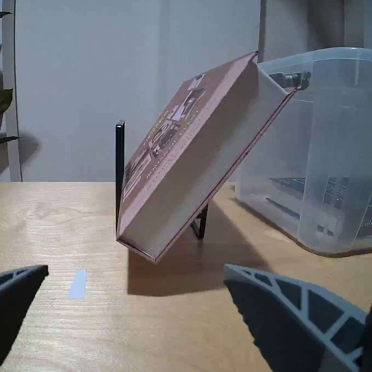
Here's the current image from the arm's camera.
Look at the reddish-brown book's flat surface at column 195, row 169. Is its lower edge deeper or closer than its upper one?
deeper

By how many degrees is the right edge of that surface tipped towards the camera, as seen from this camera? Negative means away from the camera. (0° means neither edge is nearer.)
-11

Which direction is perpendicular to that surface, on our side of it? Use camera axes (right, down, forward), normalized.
(0.16, 0.28, -0.95)

